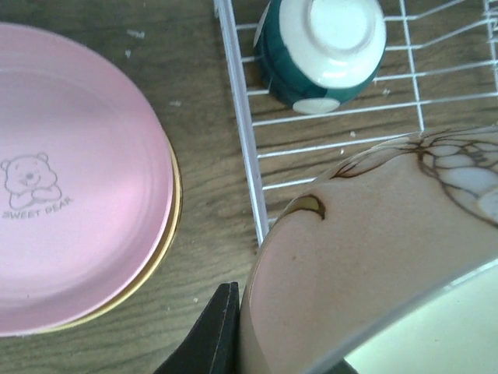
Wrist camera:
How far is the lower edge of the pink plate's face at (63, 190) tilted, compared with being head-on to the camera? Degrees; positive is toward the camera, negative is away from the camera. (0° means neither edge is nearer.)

-2

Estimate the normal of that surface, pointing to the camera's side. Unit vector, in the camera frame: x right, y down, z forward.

x=0.25, y=0.02, z=-0.97

